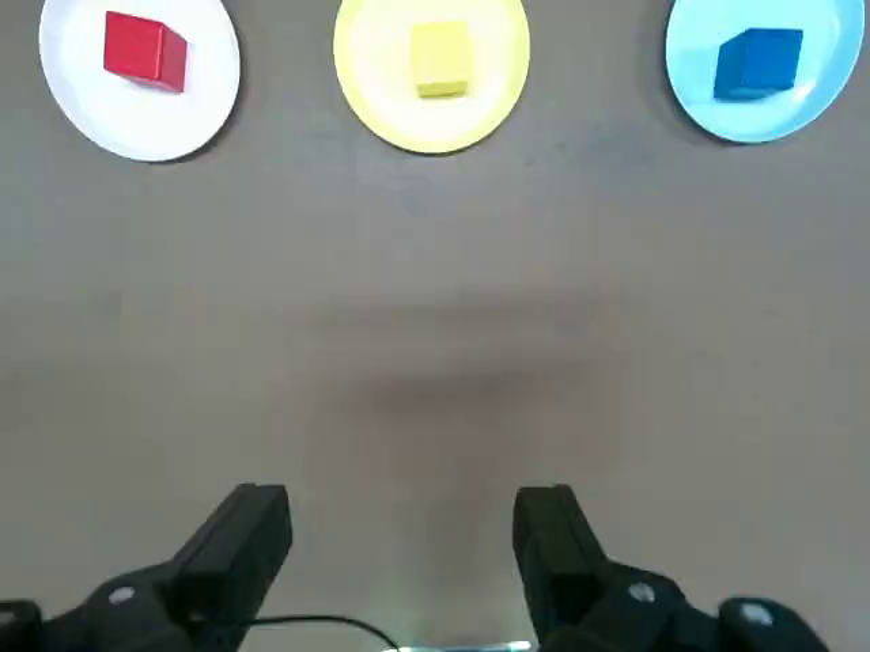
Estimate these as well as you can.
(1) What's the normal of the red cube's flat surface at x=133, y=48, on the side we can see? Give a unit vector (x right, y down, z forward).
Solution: x=0.04, y=0.21, z=-0.98
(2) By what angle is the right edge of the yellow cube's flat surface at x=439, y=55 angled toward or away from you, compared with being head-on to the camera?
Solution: 1 degree toward
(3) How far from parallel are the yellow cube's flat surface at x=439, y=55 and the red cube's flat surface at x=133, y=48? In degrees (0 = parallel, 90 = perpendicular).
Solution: 4 degrees
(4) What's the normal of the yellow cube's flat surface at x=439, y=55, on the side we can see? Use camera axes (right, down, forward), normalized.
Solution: x=-0.02, y=0.25, z=-0.97
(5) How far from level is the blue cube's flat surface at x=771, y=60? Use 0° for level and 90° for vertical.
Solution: 3 degrees
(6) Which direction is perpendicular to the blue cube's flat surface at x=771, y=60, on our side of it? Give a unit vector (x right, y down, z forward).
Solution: x=-0.05, y=0.22, z=-0.97
